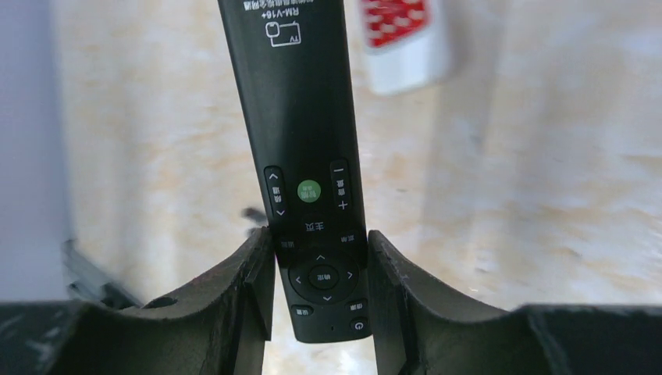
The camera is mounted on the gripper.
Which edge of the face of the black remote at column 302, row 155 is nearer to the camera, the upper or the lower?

the upper edge

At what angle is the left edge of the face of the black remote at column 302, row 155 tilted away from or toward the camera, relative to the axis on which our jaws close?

away from the camera by 1°

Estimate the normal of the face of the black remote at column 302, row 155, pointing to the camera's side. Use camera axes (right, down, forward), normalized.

[-0.01, 0.37, -0.93]

